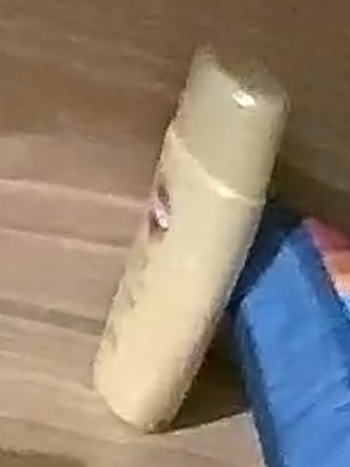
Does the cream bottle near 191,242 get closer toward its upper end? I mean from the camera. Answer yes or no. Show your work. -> Ends: upper 250,64; lower 118,416
Axis, lower to upper (right, down, forward): (0.35, -0.82, -0.45)
Result: yes
